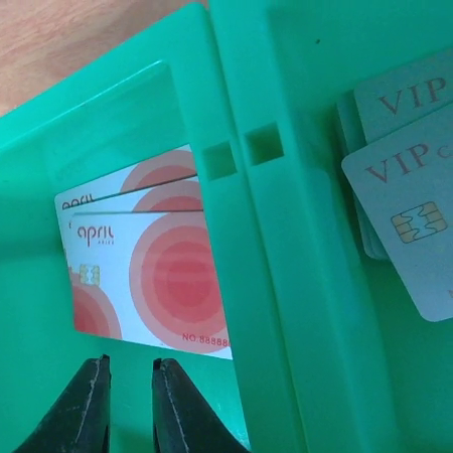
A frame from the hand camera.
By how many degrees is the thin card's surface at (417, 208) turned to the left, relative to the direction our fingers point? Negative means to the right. 34
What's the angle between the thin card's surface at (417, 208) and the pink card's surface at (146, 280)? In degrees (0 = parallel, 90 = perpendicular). 1 degree
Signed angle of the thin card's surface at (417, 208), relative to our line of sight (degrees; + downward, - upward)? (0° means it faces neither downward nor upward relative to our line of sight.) 0
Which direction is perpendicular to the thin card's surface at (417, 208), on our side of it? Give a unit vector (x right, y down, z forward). (-0.33, 0.03, -0.94)
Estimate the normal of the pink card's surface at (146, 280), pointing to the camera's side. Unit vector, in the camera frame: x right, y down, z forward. (-0.35, 0.01, -0.94)
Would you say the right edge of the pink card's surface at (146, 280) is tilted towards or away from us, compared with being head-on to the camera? towards
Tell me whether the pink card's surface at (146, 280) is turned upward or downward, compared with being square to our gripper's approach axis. up
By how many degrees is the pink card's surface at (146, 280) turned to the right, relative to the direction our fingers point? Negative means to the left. -36
